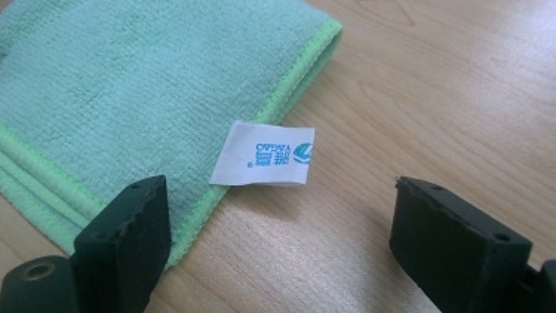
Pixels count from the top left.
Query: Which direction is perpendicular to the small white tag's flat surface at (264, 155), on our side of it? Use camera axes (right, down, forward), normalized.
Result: (-0.07, -0.25, -0.97)
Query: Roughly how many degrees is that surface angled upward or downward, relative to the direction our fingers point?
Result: up by 29 degrees
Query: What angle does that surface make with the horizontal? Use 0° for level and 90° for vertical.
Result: 18 degrees
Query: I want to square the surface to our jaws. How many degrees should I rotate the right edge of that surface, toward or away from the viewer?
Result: turn it away from the viewer by 9 degrees
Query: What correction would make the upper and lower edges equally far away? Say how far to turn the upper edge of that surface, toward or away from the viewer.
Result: turn it toward the viewer by 15 degrees
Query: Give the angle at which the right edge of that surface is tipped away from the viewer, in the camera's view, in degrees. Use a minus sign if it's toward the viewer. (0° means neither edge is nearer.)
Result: -7
